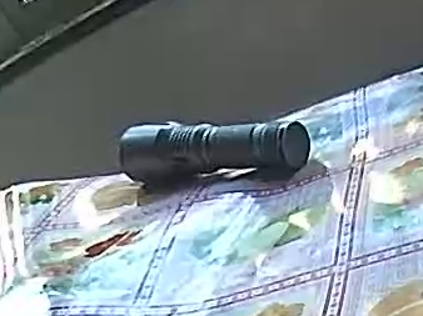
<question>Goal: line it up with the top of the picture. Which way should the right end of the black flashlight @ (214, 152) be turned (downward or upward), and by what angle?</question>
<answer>Turn it down by 3 degrees</answer>
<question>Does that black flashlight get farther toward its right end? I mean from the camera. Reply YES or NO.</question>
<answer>NO</answer>
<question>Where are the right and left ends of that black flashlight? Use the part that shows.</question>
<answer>(311, 148) and (117, 159)</answer>
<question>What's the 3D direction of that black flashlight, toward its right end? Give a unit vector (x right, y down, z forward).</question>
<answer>x=0.81, y=-0.05, z=-0.59</answer>
